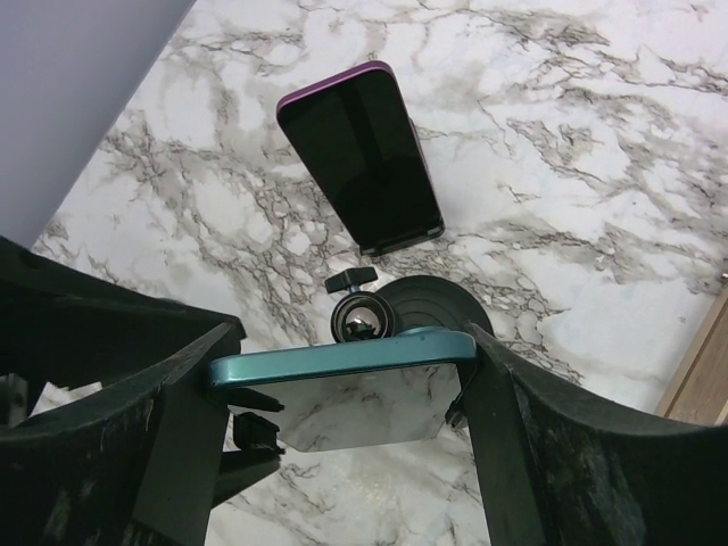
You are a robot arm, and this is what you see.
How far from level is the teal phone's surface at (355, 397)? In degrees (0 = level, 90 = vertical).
77°
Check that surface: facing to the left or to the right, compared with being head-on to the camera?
to the right
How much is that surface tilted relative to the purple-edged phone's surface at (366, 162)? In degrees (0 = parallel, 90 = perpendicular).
5°
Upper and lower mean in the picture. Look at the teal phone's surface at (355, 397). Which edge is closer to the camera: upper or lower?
the upper edge
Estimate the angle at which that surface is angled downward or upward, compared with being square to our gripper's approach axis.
11° downward
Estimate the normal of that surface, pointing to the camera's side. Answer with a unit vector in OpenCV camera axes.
(0.10, 0.87, -0.49)
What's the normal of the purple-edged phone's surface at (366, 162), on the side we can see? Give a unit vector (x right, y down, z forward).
(0.13, 0.83, -0.55)
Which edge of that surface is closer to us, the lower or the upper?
the upper edge
